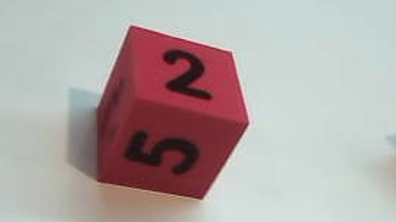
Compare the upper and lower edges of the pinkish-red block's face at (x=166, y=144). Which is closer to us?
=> upper
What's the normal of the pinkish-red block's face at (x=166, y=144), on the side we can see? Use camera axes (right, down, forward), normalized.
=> [0.10, 0.67, -0.73]
